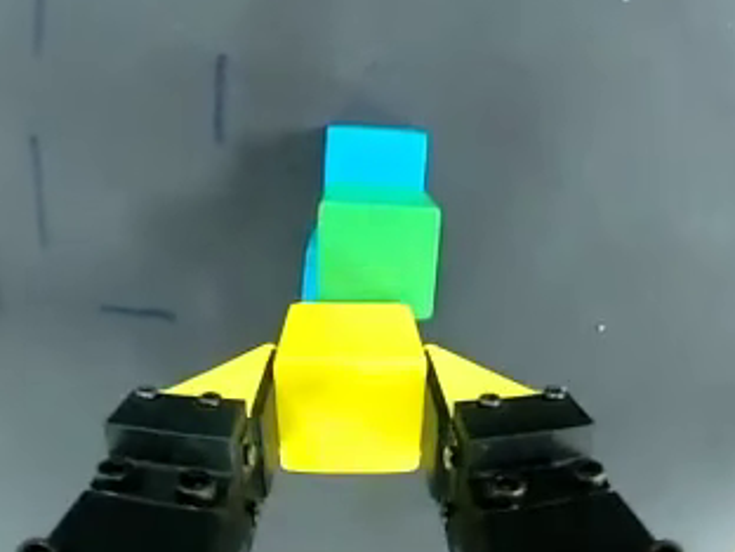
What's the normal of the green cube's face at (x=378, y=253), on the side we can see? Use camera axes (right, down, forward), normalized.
x=0.04, y=0.32, z=-0.95
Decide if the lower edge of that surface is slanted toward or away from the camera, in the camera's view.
Away
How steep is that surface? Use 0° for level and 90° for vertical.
1°
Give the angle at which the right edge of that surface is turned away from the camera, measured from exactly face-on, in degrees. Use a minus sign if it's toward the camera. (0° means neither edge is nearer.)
3
